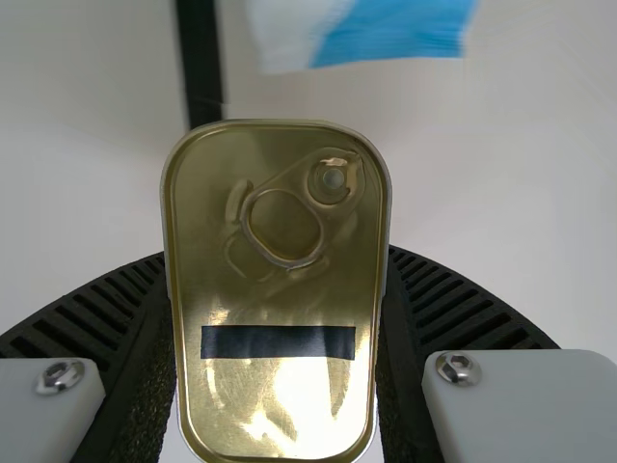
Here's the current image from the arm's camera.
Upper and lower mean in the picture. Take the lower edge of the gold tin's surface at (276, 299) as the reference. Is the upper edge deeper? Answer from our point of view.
nope
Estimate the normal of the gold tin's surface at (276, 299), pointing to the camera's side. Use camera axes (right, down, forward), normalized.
(0.03, 0.16, -0.99)
